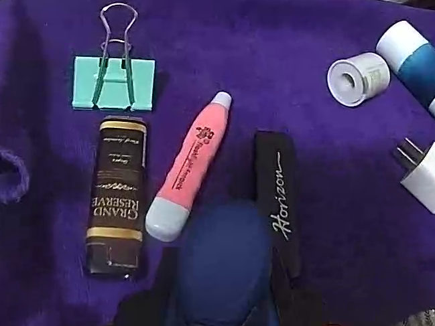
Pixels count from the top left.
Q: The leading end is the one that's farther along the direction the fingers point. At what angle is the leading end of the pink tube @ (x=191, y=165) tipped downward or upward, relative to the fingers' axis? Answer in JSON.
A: {"direction": "up", "degrees": 35}
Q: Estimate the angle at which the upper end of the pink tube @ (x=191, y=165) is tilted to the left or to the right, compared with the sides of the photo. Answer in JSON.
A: {"direction": "right", "degrees": 25}
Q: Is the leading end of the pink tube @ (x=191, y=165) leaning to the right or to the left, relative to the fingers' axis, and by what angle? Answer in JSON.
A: {"direction": "right", "degrees": 22}
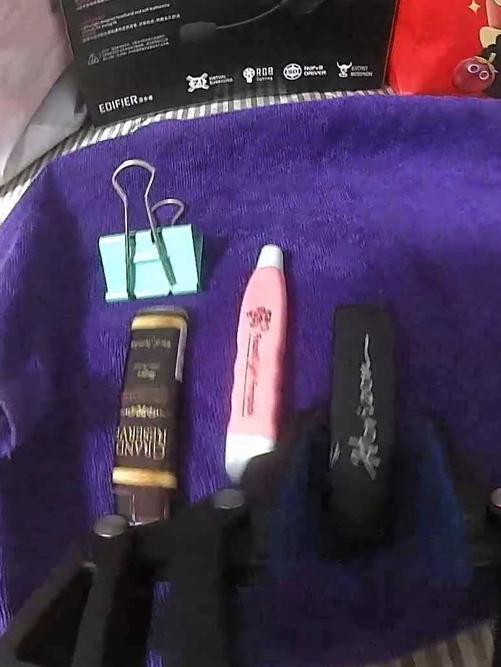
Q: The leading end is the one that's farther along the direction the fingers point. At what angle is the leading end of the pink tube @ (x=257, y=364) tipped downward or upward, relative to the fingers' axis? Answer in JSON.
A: {"direction": "up", "degrees": 45}
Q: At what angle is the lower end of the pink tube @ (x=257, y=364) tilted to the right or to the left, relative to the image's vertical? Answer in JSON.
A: {"direction": "left", "degrees": 6}
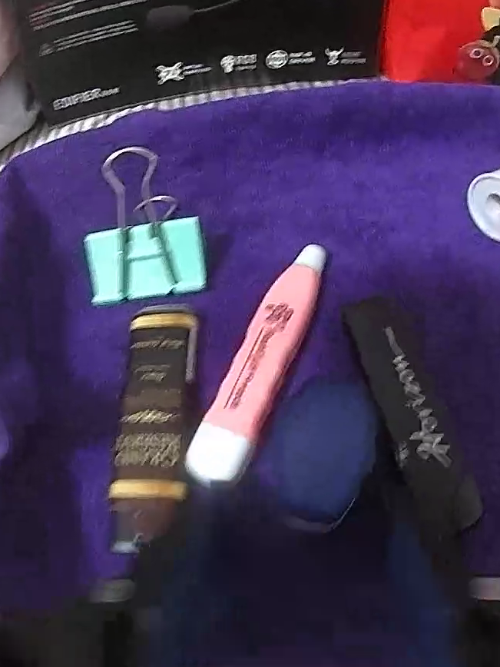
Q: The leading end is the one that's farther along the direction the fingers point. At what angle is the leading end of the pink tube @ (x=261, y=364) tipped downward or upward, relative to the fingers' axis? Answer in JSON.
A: {"direction": "up", "degrees": 47}
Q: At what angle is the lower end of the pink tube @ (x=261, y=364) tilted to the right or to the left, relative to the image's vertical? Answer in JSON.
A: {"direction": "left", "degrees": 24}
